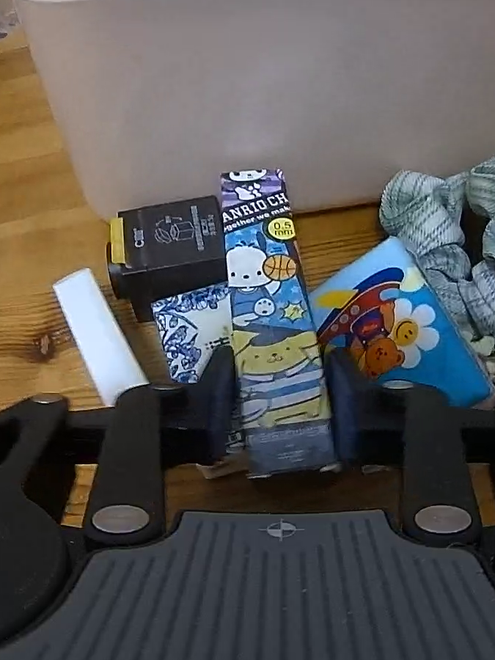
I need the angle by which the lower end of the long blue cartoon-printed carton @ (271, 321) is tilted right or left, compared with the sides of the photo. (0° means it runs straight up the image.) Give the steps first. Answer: Ends: lower (292, 472); upper (251, 169)
Result: 8° right.
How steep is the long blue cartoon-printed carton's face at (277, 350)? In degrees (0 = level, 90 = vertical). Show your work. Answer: Normal (right, down, forward): x=-0.11, y=-0.62, z=-0.78
Up: x=-0.04, y=-0.53, z=-0.85
Result: 7°.
